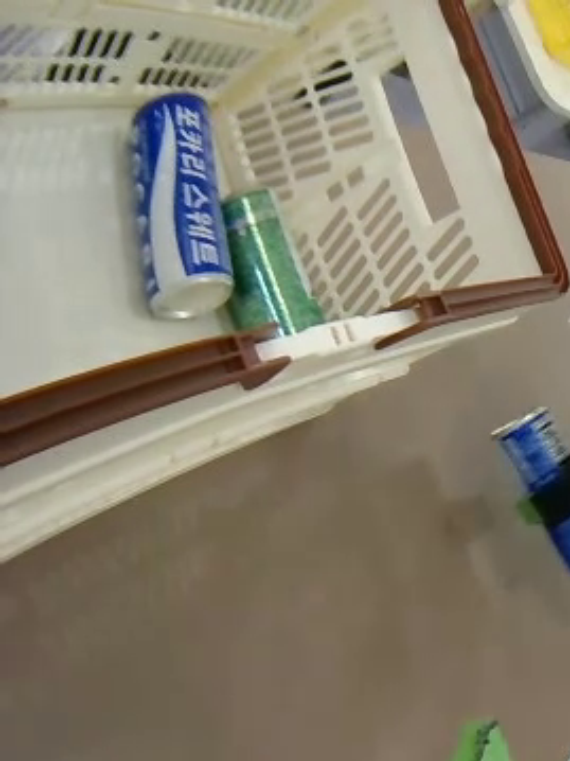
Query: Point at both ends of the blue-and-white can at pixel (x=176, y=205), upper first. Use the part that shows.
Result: (x=171, y=94) and (x=189, y=317)
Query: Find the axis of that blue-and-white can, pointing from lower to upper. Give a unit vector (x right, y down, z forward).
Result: x=-0.21, y=-0.95, z=0.22
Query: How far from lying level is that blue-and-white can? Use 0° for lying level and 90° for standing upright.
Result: 4°.
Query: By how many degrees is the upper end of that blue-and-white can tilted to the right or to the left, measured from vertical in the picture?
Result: 4° to the left.
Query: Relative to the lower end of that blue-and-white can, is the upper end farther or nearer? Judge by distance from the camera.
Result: Farther.
